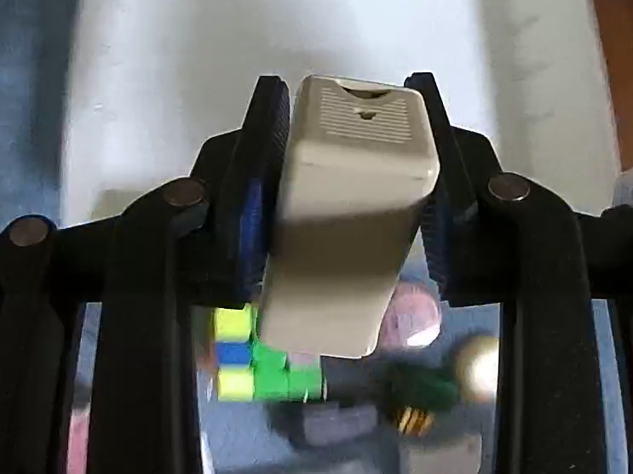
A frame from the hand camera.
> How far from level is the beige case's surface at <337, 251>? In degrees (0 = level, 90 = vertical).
44 deg.
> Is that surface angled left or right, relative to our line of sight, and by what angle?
1 deg left.
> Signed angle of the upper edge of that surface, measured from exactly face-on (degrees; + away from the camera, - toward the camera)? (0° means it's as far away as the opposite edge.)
-45
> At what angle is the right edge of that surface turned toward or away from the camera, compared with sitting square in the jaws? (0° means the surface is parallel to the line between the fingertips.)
1 deg toward.
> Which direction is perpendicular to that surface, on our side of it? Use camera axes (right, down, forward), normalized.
[-0.05, 0.69, -0.72]
